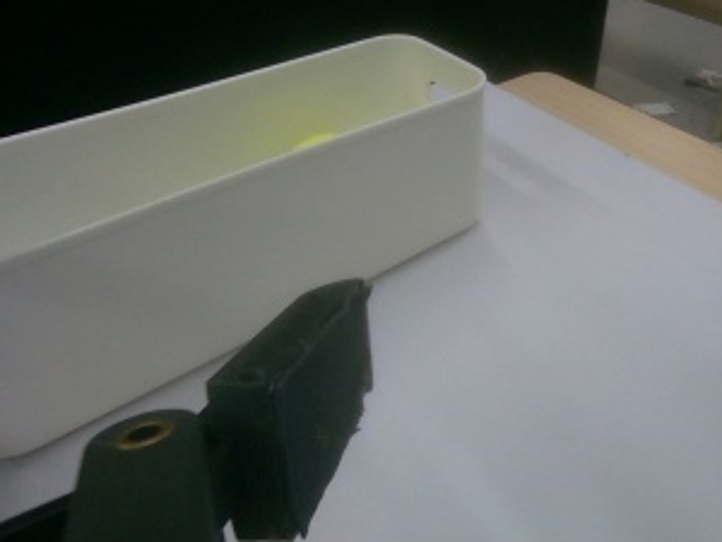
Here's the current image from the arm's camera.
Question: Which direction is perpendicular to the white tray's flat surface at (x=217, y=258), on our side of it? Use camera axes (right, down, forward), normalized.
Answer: (0.49, 0.53, -0.70)

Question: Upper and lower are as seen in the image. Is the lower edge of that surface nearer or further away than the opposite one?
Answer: Further away.

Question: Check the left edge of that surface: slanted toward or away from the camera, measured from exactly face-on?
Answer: Toward.

